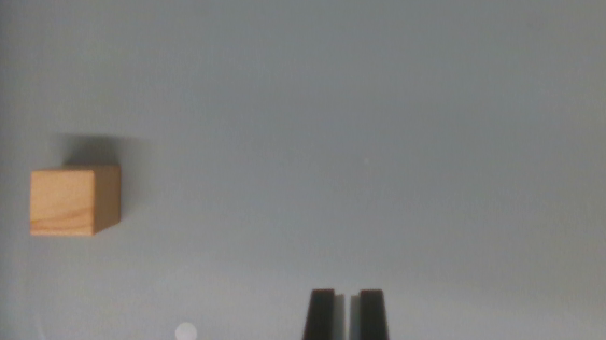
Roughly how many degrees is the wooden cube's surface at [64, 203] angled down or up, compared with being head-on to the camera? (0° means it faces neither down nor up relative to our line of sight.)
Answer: down by 9°
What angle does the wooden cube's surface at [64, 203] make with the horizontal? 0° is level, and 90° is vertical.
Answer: 1°
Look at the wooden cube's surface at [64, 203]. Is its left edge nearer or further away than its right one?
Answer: further away
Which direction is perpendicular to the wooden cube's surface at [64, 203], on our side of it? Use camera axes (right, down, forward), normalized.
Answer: [-0.12, 0.11, -0.99]
